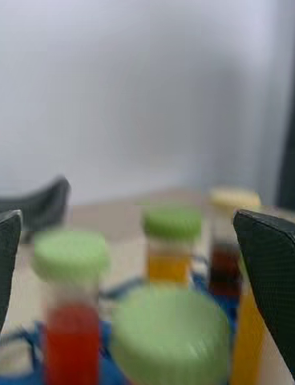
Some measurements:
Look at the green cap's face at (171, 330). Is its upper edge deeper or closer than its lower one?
deeper

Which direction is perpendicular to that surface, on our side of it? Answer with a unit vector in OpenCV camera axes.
[0.03, -0.95, -0.32]

